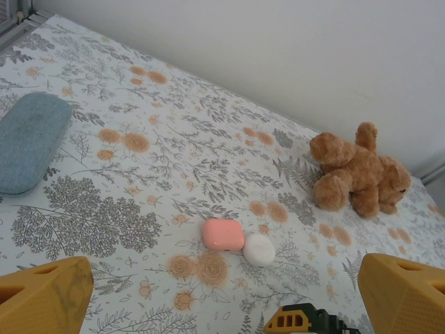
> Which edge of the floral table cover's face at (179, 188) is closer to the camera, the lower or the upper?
The lower edge
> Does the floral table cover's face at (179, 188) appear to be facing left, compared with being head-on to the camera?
No
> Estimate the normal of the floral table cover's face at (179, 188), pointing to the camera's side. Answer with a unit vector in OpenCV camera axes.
(0.45, -0.62, -0.65)
